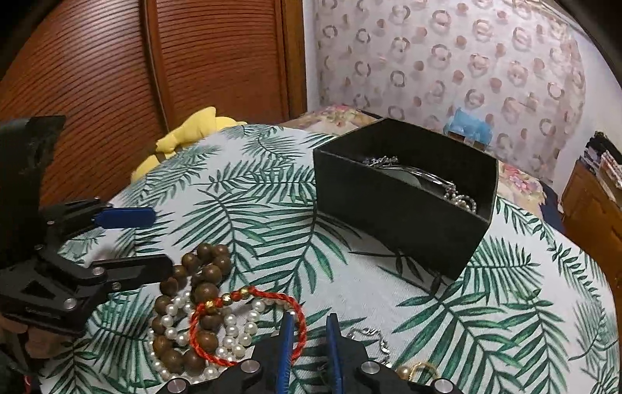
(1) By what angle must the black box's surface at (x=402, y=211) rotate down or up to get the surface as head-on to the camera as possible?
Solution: turn it 33° up
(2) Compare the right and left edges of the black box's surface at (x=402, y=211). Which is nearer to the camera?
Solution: the right edge
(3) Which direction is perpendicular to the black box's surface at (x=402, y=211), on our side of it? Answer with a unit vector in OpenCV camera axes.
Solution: x=-0.64, y=0.48, z=-0.60
